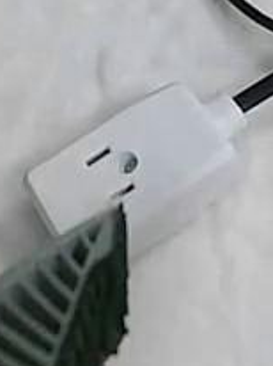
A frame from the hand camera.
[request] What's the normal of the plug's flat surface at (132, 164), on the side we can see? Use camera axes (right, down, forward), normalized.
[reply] x=-0.14, y=-0.33, z=-0.93
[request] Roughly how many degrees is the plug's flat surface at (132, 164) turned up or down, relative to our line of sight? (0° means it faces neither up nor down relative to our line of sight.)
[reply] up by 21°
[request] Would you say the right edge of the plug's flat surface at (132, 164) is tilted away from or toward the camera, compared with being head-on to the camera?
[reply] toward
